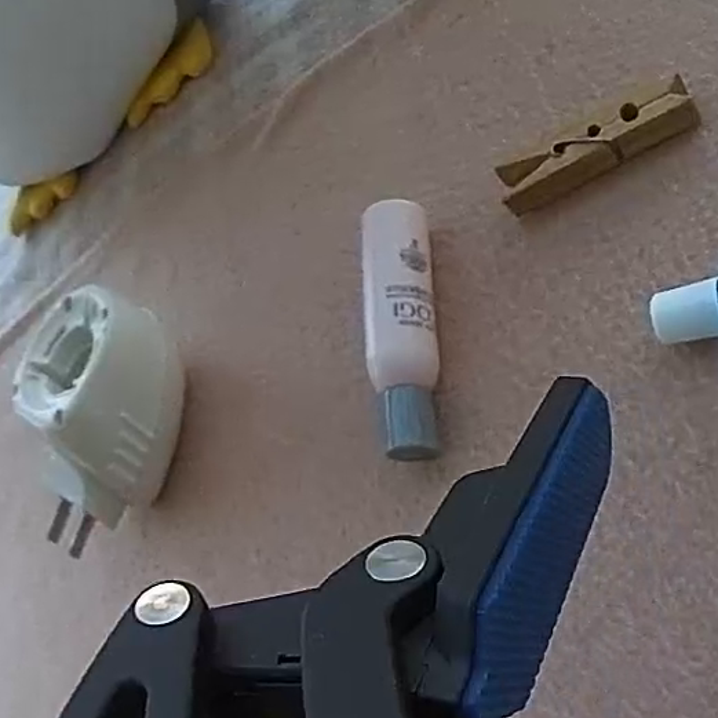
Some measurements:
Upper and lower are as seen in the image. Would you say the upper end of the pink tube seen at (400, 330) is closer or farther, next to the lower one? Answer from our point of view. Farther.
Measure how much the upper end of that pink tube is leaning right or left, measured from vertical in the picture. Left by 4 degrees.
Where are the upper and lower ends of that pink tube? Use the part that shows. (395, 199) and (413, 460)
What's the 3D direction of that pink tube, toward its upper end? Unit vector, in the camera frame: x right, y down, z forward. (-0.04, -0.95, 0.32)
